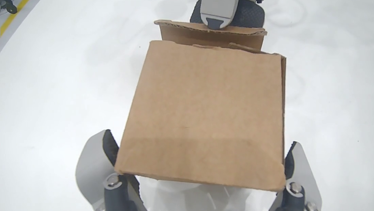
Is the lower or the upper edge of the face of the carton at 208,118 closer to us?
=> Lower.
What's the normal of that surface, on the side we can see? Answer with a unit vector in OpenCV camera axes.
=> x=-0.08, y=-0.48, z=-0.87
